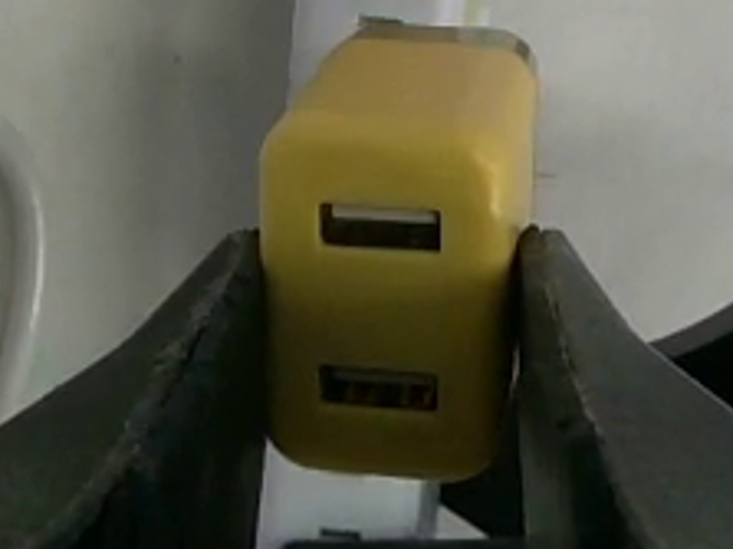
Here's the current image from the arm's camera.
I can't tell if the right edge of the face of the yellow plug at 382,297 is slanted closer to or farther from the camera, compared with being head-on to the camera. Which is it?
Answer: Closer.
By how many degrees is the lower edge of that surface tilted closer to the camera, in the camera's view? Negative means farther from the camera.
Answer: -21
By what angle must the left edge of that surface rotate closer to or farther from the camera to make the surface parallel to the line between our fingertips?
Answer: Turn it 9 degrees closer to the camera.
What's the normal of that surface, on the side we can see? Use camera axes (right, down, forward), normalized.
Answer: x=-0.22, y=0.34, z=-0.91
